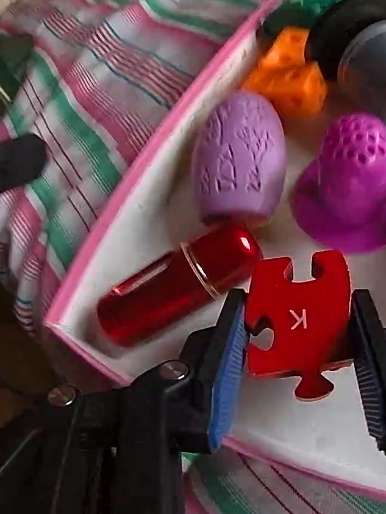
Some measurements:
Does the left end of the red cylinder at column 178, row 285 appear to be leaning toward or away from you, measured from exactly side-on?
Away.
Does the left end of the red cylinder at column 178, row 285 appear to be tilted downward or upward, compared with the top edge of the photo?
Down.
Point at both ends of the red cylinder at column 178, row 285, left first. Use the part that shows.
column 103, row 331 and column 255, row 239
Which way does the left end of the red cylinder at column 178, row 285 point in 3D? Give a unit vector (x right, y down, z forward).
[-0.84, 0.52, 0.16]
